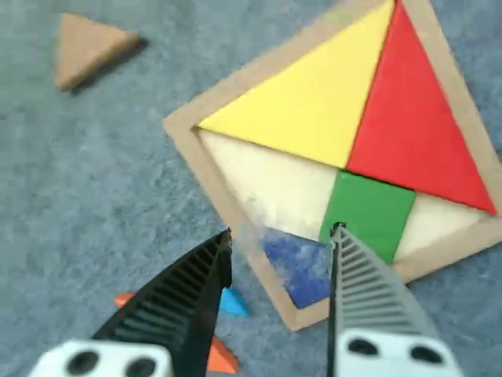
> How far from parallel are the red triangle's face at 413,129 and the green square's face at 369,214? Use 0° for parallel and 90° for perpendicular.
2°
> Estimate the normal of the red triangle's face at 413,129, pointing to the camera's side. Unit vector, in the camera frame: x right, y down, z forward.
(-0.09, 0.24, -0.97)
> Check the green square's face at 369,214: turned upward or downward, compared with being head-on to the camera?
Down
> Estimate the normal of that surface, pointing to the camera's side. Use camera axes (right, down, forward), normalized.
(-0.13, 0.25, -0.96)
